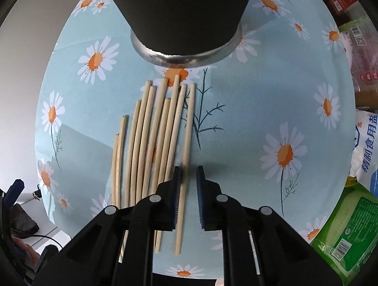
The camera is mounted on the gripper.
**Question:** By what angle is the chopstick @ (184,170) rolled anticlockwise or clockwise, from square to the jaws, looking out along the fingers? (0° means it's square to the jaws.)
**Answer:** 5 degrees clockwise

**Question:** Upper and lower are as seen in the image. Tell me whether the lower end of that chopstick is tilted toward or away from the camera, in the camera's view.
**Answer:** away from the camera

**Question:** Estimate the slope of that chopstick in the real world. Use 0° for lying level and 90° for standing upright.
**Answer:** 0 degrees

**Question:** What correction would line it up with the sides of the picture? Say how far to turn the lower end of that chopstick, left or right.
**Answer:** turn it 5 degrees right

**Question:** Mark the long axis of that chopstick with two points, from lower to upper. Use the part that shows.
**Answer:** (176,255) and (193,83)

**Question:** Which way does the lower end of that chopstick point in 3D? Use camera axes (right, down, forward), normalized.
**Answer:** (-0.09, 0.99, 0.12)

